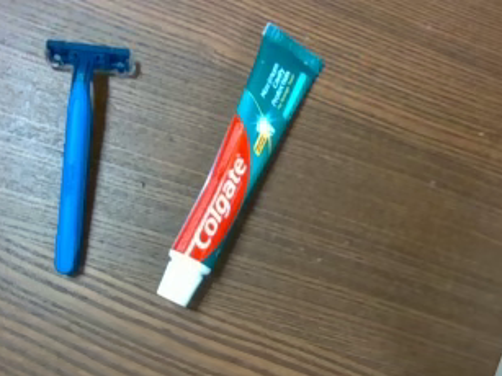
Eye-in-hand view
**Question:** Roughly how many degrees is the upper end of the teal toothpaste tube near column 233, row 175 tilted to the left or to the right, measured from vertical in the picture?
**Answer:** To the right by 26°

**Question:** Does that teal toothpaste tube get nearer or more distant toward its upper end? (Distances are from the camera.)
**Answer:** More distant

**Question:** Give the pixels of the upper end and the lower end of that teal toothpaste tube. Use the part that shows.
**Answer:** column 299, row 39 and column 172, row 301

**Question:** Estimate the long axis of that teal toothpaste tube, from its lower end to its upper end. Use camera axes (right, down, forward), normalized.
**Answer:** x=0.43, y=-0.87, z=0.26

